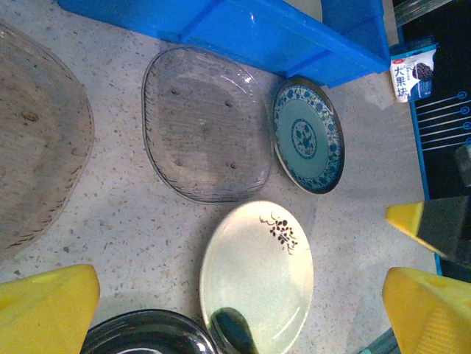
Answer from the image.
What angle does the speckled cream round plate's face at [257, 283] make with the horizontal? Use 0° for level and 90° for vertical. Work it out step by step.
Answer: Normal (right, down, forward): x=0.64, y=-0.13, z=-0.76
Up: x=0.64, y=-0.14, z=-0.75
Result: 1 degree
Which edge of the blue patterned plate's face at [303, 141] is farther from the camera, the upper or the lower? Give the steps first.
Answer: Normal (right, down, forward): x=0.63, y=-0.15, z=-0.76
Result: the upper edge
